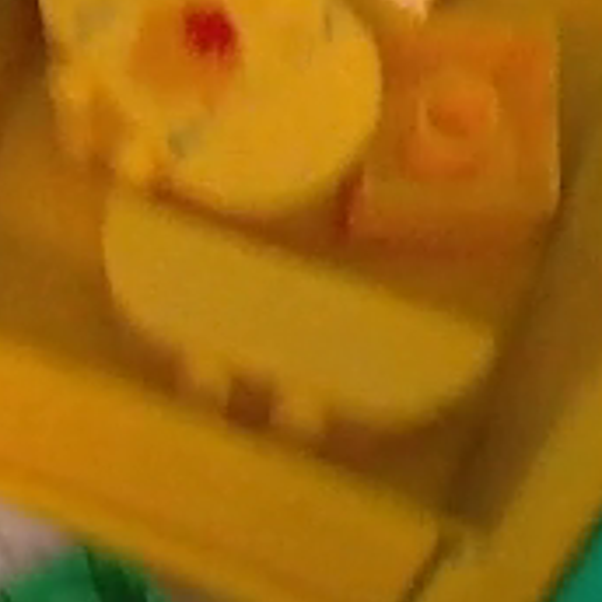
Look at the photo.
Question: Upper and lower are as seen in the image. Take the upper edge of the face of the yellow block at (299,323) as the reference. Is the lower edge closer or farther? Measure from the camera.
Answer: closer

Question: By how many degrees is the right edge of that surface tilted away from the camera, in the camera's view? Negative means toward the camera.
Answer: 5

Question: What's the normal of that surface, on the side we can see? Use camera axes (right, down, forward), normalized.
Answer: x=0.09, y=-0.31, z=-0.95

